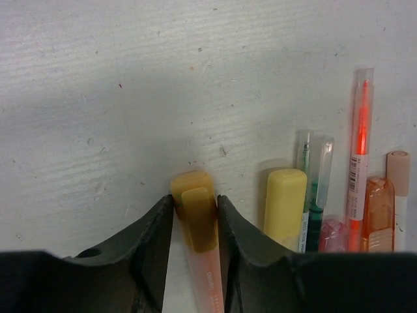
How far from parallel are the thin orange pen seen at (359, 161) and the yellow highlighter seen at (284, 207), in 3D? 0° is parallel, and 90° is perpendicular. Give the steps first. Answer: Ends: lower (352, 251); upper (365, 68)
Axis, upper to lower (right, down, forward): (0.12, 0.95, 0.30)
Other ends: upper (287, 168); lower (281, 249)
Other axis, lower to upper: (-0.03, -0.96, -0.28)
Result: 5°
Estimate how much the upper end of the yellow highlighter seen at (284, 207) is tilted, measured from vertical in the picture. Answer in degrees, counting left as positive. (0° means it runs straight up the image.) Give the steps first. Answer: Ends: upper (287, 168); lower (281, 249)
Result: -4
